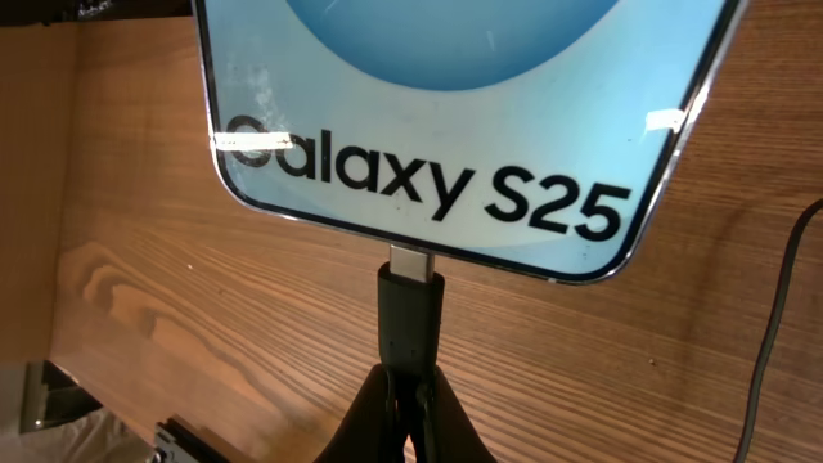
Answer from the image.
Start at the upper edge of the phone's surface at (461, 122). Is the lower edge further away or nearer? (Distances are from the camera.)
further away
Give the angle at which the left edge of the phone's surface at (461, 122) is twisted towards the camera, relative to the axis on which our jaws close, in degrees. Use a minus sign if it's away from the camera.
-16
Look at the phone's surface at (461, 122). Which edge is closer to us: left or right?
right
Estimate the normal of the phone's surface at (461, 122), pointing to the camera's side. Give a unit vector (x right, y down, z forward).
x=-0.27, y=0.38, z=-0.89
